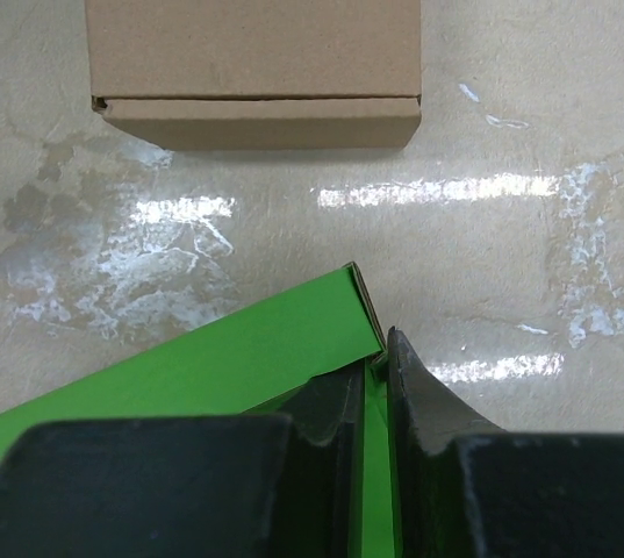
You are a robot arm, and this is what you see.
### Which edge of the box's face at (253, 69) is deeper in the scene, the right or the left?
the left edge

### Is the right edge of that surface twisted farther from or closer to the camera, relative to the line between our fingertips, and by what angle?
3 deg farther from the camera

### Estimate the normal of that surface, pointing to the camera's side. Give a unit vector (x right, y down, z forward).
[-0.09, 0.09, -0.99]

